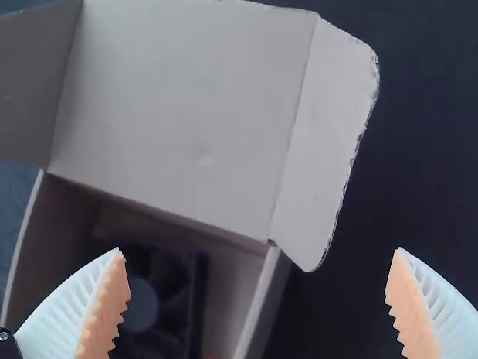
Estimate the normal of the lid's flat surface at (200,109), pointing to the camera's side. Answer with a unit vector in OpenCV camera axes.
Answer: x=-0.29, y=0.08, z=-0.95
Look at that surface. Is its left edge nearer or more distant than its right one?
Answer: More distant.
